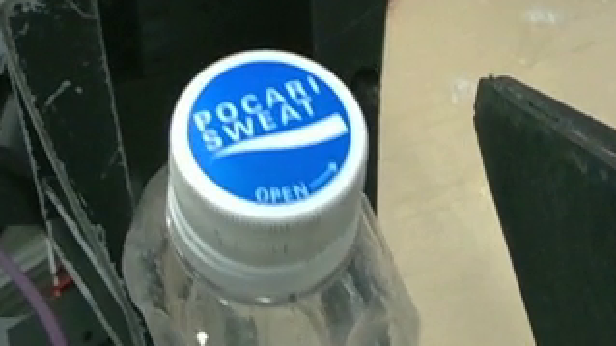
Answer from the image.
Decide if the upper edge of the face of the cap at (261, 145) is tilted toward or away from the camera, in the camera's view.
away from the camera
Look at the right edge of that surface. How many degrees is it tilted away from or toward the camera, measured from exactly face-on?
away from the camera by 1 degree
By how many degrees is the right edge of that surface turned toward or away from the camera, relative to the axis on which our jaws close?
0 degrees
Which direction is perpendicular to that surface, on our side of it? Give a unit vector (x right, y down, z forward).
x=0.06, y=-0.51, z=-0.86
